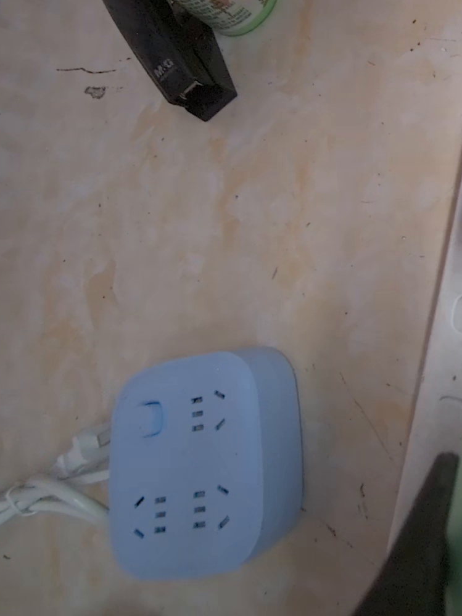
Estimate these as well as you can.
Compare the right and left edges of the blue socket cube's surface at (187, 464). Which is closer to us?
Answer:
The right edge.
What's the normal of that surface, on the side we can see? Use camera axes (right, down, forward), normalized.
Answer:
[-0.75, -0.05, -0.66]
